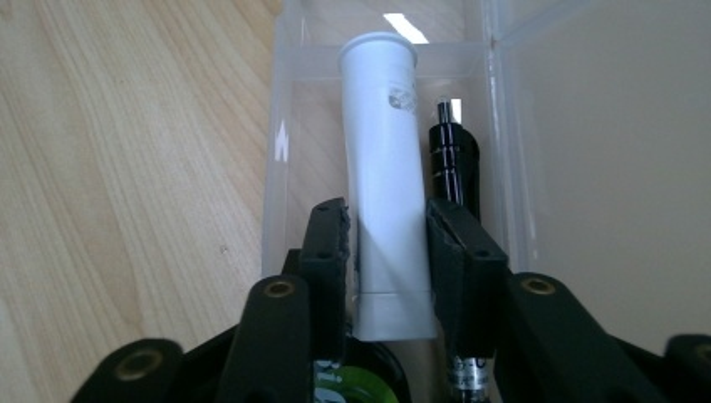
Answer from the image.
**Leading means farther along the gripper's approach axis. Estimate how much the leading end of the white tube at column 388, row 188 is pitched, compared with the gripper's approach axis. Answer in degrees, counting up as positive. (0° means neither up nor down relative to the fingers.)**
61

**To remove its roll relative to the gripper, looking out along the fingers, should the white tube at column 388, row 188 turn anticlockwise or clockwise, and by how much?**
Turn it clockwise by 3°

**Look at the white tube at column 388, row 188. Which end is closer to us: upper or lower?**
Lower

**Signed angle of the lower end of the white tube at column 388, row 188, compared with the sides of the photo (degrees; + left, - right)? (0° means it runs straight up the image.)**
-4

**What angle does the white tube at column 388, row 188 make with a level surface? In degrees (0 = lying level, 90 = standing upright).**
0°

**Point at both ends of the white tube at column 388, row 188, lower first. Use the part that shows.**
column 397, row 339 and column 378, row 33

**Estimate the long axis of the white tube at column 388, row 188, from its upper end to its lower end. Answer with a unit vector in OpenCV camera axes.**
[0.04, 0.98, -0.19]

